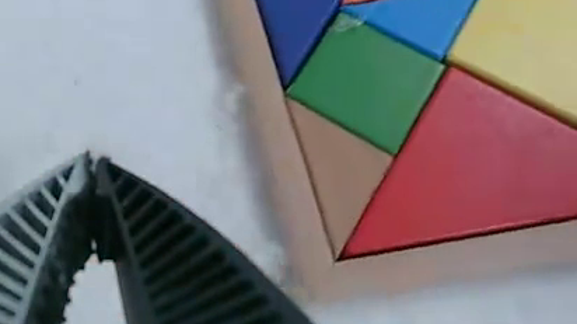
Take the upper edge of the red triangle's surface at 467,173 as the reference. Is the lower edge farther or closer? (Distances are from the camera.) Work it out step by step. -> Normal (right, down, forward): x=0.09, y=-0.29, z=-0.95
Result: Closer
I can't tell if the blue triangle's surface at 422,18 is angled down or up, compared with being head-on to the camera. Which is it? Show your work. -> Normal (right, down, forward): x=0.10, y=-0.35, z=-0.93
Result: Up
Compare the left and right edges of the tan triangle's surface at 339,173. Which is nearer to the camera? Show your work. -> Normal (right, down, forward): x=0.09, y=-0.29, z=-0.95
Result: Left
